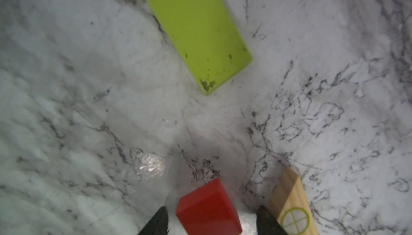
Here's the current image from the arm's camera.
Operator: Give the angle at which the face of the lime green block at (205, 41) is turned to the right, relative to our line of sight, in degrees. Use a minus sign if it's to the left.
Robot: 0
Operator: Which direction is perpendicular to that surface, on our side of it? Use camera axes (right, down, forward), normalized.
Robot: (0.00, 0.06, -1.00)
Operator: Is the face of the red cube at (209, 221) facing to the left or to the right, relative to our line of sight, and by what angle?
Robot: Right by 2°
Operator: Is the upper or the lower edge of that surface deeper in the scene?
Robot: Lower
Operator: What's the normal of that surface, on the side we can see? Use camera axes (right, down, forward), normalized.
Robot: (0.01, 0.08, -1.00)
